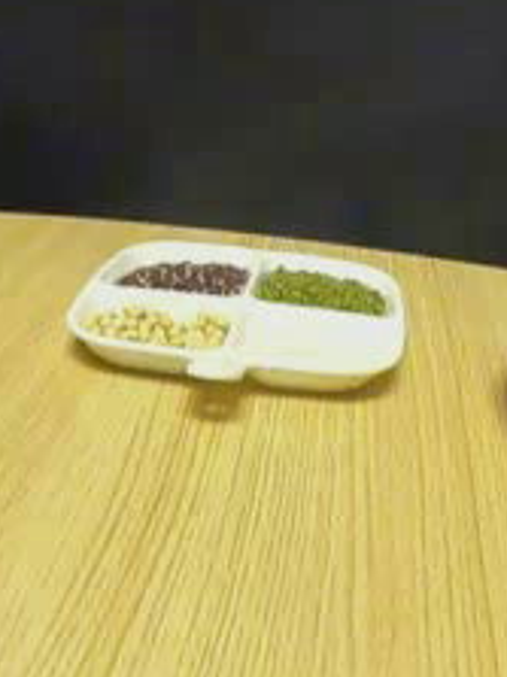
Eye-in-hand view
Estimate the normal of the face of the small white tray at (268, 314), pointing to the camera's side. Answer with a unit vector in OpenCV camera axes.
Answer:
[0.07, -0.92, -0.39]
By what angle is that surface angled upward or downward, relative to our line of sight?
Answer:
68 degrees up
